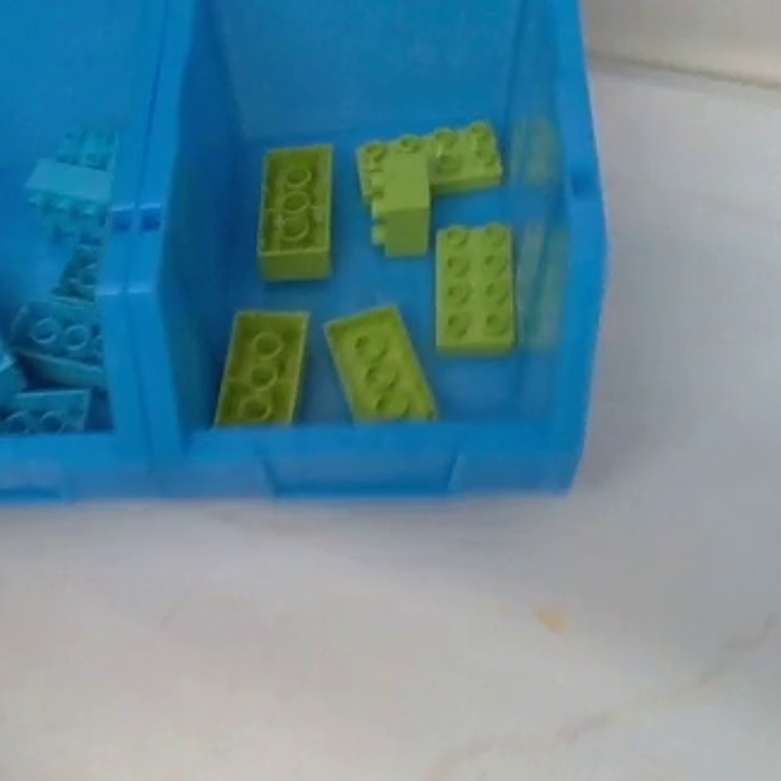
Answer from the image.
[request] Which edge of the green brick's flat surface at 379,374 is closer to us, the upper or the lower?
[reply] lower
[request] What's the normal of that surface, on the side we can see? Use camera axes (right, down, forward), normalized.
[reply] x=-0.07, y=-0.54, z=-0.84
